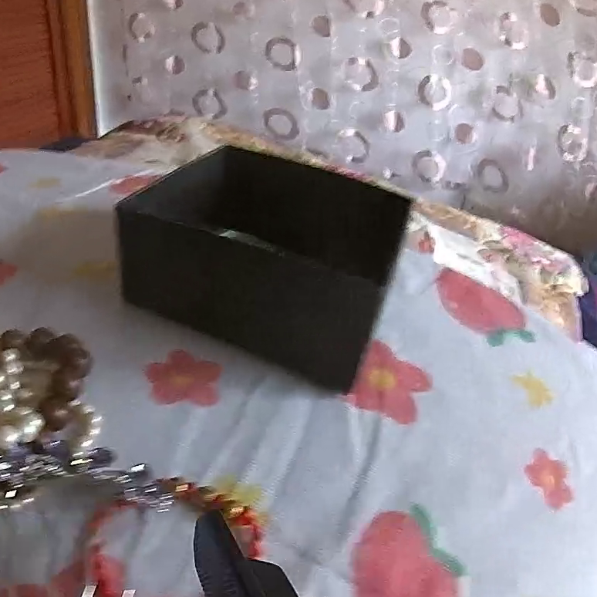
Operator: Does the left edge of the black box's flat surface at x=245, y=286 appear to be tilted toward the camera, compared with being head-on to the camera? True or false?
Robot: False
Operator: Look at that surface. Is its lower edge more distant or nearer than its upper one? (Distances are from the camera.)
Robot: More distant
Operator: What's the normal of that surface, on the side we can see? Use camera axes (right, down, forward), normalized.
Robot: x=-0.32, y=0.47, z=-0.82
